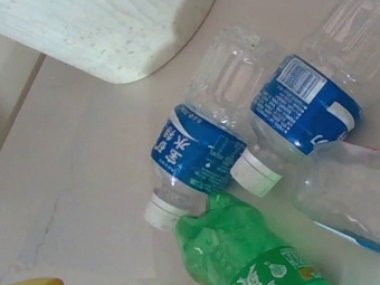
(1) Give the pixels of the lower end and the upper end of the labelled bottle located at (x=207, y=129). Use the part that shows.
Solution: (x=164, y=230) and (x=249, y=30)
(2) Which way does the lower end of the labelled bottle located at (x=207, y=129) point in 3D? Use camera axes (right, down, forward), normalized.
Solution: [-0.38, 0.91, 0.14]
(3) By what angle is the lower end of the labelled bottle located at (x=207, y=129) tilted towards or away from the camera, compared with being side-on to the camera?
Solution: Away by 6°
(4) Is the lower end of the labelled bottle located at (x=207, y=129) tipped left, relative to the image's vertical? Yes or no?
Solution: Yes
